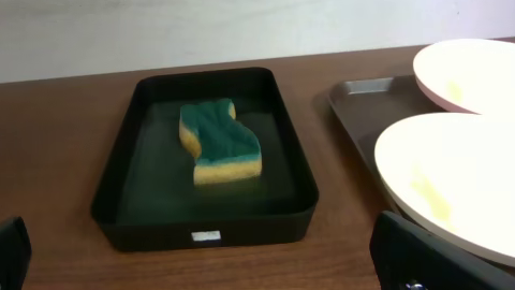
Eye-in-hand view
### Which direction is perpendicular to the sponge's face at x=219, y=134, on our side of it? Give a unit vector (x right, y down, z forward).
[-0.02, -0.75, -0.66]

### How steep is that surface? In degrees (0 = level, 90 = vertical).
5 degrees

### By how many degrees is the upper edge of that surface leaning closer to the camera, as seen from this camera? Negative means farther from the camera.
-50

